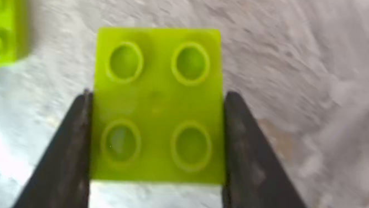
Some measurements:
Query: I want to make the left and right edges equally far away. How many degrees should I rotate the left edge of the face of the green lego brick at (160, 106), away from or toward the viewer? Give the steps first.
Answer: Normal (right, down, forward): x=-0.01, y=0.03, z=-1.00
Result: Turn it 4 degrees toward the viewer
